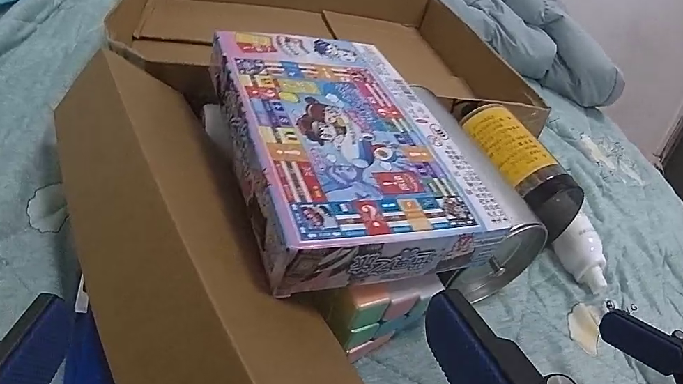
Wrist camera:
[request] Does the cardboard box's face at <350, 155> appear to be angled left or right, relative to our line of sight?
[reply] right
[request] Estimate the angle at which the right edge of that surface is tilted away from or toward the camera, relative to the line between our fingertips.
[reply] away from the camera by 11°
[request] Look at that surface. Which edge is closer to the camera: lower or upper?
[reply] the lower edge
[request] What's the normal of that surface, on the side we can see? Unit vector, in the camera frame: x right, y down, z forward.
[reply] (0.35, -0.68, -0.65)
